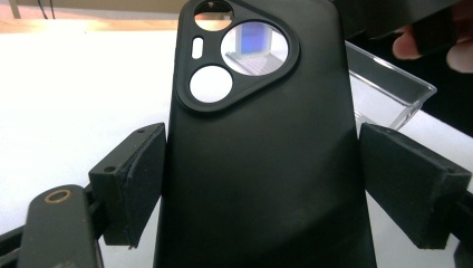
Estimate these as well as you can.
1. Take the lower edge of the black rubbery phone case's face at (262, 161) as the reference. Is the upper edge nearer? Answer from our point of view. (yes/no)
No
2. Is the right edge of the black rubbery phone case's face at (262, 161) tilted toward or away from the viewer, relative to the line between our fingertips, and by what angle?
0°
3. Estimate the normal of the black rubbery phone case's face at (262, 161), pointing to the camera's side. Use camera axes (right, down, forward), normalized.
[0.01, -0.29, -0.96]
